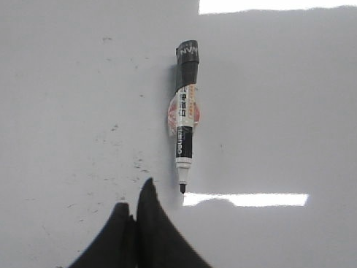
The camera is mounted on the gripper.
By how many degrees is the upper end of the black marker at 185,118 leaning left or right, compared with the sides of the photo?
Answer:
right by 2°
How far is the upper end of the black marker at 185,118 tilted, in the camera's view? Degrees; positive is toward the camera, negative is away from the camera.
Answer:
-15
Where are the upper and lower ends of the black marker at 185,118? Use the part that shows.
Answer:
188,40 and 182,193
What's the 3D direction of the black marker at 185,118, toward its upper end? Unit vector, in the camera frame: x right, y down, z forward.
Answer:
[0.04, -0.98, 0.21]
